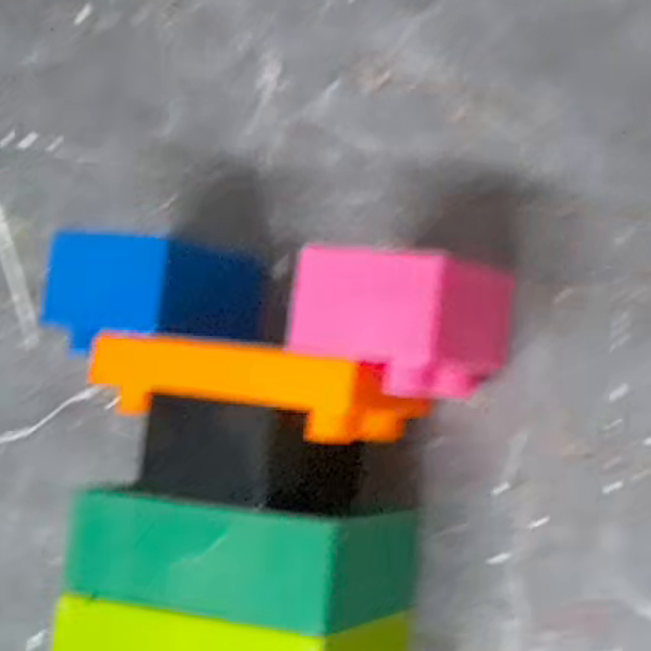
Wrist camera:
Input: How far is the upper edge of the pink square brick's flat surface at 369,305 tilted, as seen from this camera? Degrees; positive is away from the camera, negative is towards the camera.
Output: 7
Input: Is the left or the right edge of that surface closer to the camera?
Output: right
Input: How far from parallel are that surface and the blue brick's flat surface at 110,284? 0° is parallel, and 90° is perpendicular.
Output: 1 degree
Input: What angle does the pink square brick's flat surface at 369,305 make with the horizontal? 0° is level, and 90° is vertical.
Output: 2 degrees
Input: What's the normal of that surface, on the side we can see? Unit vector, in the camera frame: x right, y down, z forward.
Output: x=-0.56, y=-0.09, z=-0.82
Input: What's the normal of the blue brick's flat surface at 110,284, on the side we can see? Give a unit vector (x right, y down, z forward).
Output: x=-0.55, y=-0.12, z=-0.83
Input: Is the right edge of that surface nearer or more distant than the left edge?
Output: nearer
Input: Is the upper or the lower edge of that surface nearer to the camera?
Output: lower
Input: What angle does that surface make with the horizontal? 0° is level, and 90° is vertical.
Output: 3 degrees
